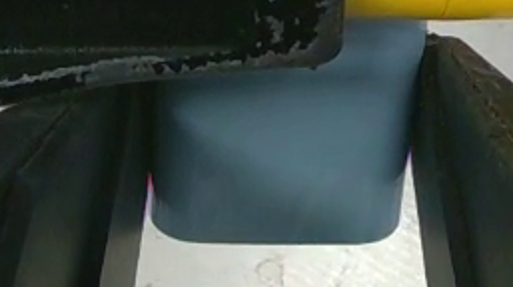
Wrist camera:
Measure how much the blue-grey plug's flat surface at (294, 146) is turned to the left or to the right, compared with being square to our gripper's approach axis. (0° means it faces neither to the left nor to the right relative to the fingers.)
4° to the right.
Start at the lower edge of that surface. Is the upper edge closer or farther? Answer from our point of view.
Closer.
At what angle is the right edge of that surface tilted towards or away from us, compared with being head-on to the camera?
5° away from us.
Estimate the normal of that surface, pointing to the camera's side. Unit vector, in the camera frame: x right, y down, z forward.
x=0.03, y=0.56, z=-0.83
